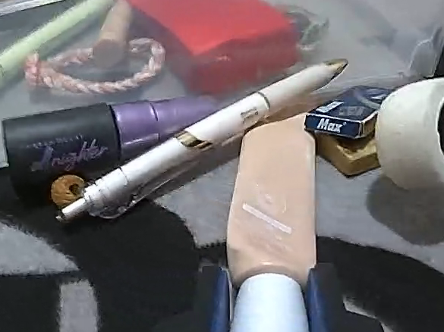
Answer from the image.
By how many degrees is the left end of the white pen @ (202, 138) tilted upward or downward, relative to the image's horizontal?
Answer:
Downward by 30°.
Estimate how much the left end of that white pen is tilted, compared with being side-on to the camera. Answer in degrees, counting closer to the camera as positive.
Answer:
26
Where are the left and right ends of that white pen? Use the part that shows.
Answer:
(61, 223) and (345, 57)
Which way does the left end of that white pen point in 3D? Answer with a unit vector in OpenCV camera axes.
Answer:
(-0.78, 0.49, -0.40)
